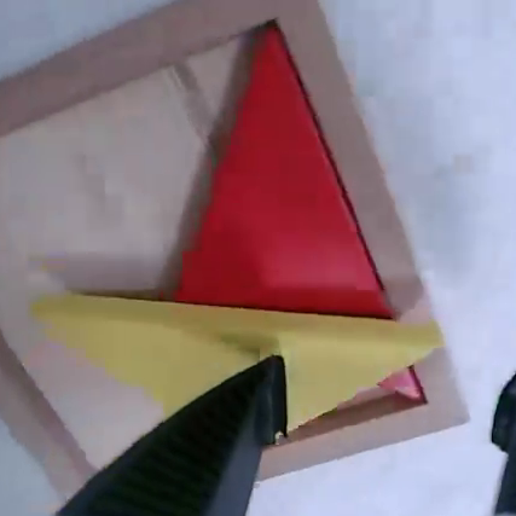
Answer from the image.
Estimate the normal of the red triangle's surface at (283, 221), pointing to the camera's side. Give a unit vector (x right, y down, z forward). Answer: x=-0.11, y=0.40, z=-0.91
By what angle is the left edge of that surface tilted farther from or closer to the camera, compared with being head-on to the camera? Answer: 4° farther.
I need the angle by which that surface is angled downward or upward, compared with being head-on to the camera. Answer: 20° down.
